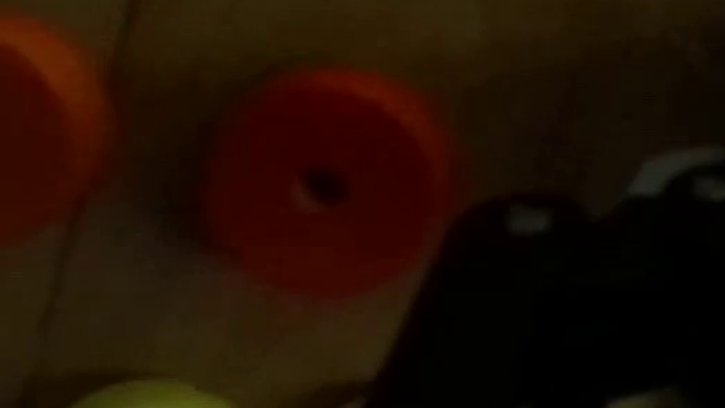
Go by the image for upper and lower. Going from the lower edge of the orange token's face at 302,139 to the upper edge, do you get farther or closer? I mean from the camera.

Closer.

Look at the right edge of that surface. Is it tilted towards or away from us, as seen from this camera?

Towards us.

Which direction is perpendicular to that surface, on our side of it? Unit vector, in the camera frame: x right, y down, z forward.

[-0.34, 0.38, -0.86]

